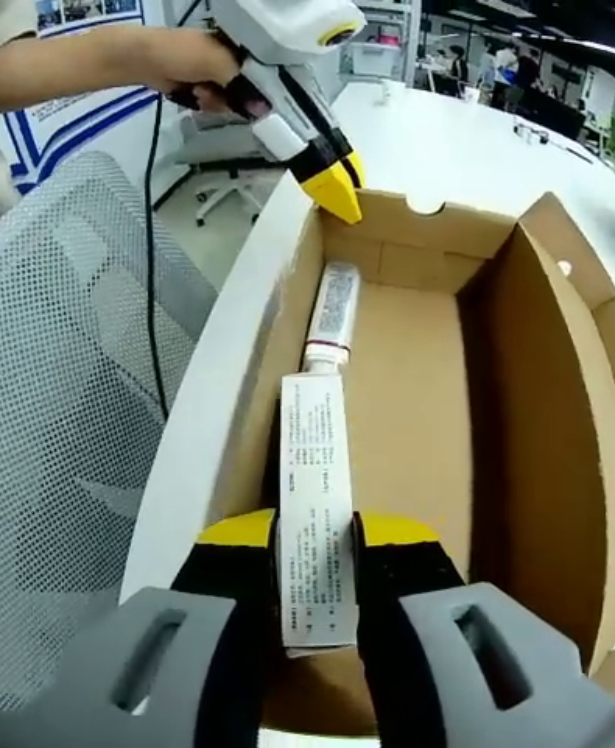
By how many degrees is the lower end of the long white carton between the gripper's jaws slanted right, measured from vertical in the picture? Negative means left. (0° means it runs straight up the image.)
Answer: 1
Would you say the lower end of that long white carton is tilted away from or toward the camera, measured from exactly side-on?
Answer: toward
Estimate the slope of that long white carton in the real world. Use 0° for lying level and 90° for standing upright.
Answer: 4°
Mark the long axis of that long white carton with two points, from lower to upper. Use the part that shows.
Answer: 319,655 and 312,374
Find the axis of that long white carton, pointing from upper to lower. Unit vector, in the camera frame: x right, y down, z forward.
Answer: [0.01, 0.81, -0.58]
